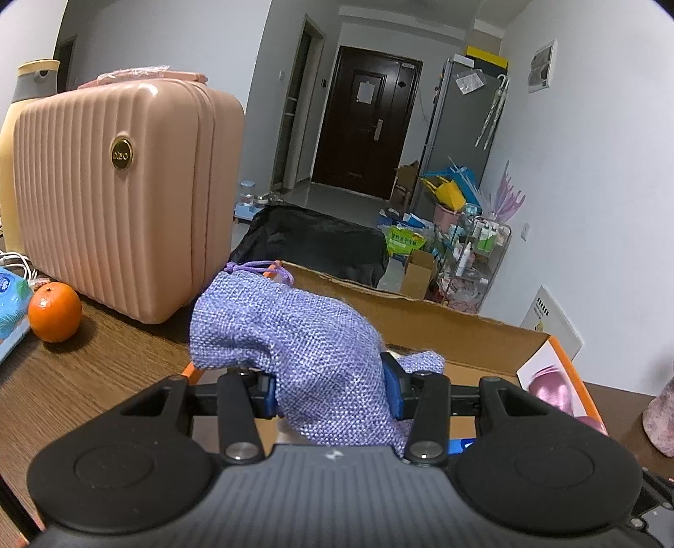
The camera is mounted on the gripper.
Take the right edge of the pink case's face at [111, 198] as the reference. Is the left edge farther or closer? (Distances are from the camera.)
farther

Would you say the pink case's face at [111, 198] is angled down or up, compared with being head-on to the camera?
down

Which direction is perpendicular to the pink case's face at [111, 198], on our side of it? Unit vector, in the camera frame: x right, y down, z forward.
[-0.16, 0.42, -0.89]

